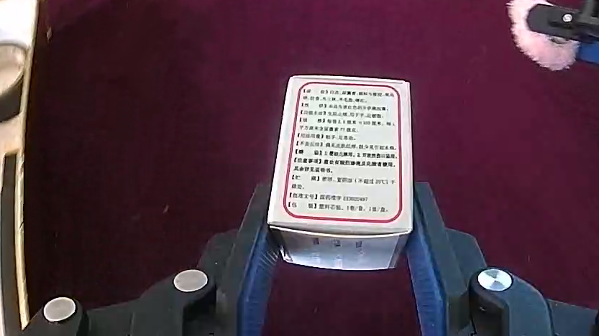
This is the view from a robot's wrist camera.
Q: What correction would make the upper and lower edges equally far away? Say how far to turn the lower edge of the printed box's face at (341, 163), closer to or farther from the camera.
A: turn it 29 degrees farther from the camera
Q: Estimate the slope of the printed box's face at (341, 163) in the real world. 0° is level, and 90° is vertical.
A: 11 degrees
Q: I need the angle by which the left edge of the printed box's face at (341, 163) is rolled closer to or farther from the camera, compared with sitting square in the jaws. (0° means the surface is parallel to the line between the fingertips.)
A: 1 degree farther from the camera
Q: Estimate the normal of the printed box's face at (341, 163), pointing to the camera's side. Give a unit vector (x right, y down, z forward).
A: x=-0.07, y=-0.48, z=-0.88
